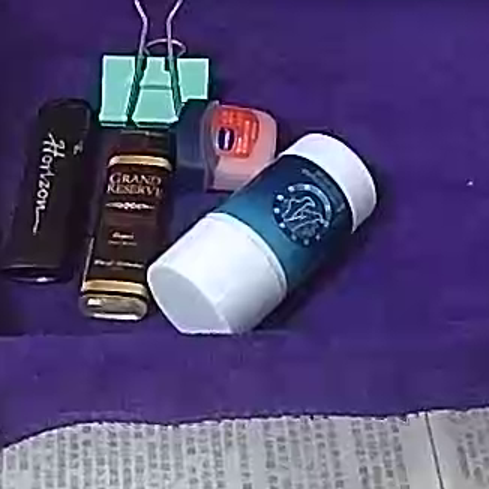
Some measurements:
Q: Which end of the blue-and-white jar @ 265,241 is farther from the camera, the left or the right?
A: the right end
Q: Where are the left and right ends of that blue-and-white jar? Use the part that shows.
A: 170,325 and 360,159
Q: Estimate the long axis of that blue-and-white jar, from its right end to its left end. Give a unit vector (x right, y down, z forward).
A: [-0.68, 0.59, -0.44]
